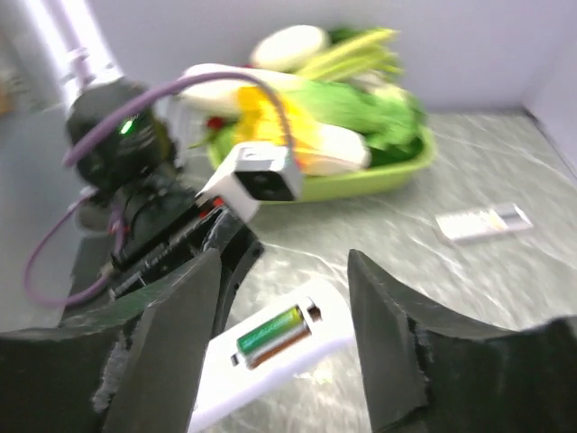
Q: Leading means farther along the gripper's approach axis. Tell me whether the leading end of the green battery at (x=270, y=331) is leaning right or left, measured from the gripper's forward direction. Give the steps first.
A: Ends: right (x=302, y=314); left (x=238, y=348)
Axis, left to right (right, down, forward): x=0.88, y=-0.48, z=-0.02
Fingers: x=0.02, y=-0.77, z=0.64
Result: right
